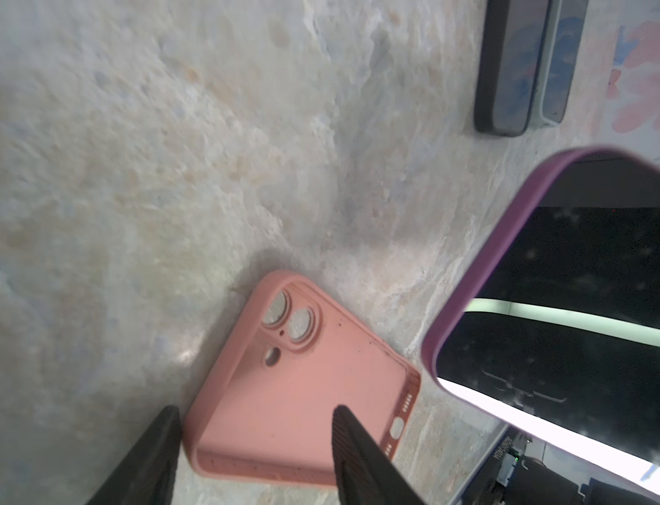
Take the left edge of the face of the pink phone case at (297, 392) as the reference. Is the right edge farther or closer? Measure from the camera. Farther.
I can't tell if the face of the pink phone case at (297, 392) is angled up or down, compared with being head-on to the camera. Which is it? Down.
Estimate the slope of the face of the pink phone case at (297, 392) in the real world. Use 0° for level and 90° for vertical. 0°.
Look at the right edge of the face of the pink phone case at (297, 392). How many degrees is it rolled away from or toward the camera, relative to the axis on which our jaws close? Away from the camera by 33°.
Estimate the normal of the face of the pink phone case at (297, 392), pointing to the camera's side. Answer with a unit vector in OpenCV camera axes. x=0.74, y=0.16, z=-0.65
